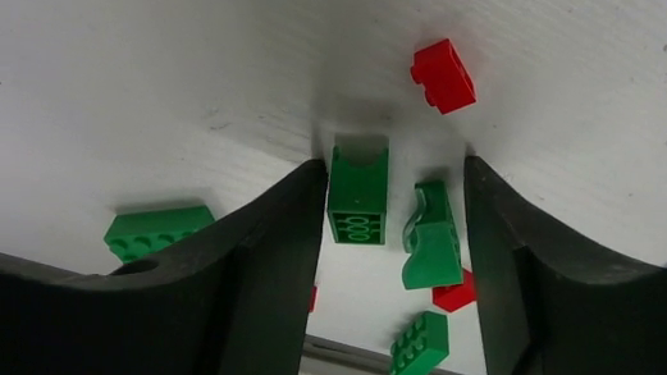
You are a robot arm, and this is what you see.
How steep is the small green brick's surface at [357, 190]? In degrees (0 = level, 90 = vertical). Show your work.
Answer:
Normal (right, down, forward): (-0.07, -0.29, -0.96)
Up: (-0.10, 0.74, -0.67)
Result: 64°
